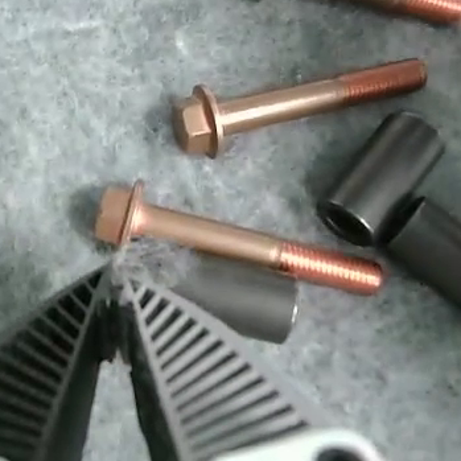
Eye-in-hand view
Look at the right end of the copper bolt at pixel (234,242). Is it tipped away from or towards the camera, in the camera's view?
Away.
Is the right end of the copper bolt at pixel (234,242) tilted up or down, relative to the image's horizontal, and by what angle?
Down by 15 degrees.
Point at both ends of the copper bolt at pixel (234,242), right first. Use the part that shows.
(381,282) and (99,206)
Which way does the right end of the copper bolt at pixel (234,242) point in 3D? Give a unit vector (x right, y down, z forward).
(0.95, 0.25, 0.19)
